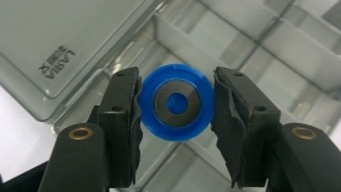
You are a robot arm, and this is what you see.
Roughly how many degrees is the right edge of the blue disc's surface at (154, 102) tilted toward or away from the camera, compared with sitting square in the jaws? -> Toward the camera by 2°.
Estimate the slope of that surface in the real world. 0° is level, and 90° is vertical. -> 15°.
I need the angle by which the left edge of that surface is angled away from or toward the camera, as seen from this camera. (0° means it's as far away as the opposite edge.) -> Away from the camera by 3°.
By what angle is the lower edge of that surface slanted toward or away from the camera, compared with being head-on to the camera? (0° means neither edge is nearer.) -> Away from the camera by 3°.
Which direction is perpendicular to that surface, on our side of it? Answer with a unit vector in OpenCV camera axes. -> x=0.00, y=0.04, z=-1.00
